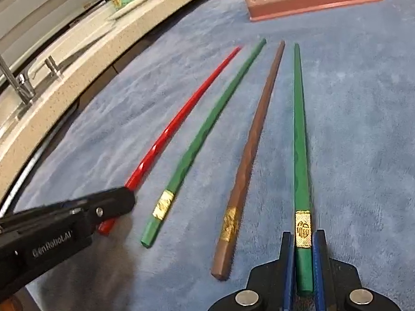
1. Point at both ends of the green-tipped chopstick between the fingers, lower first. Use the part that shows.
(x=306, y=295) and (x=296, y=43)
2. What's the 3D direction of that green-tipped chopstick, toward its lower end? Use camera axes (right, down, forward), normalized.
x=-0.20, y=0.68, z=-0.70
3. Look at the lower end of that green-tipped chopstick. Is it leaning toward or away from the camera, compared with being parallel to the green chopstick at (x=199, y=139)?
toward
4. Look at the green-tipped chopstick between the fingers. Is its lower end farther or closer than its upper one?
closer
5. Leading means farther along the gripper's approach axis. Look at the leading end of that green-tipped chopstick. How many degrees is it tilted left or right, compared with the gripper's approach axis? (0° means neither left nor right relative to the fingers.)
2 degrees left
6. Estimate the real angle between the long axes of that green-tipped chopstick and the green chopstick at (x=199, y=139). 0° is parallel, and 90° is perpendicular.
17 degrees
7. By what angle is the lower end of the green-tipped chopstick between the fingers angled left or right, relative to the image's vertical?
2 degrees right
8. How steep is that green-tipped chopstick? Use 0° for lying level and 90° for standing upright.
4 degrees
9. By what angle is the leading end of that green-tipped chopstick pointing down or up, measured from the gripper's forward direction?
31 degrees up
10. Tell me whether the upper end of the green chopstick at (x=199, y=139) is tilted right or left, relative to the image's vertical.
right
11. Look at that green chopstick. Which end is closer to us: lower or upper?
lower
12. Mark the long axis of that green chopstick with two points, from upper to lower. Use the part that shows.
(x=265, y=39) and (x=144, y=246)
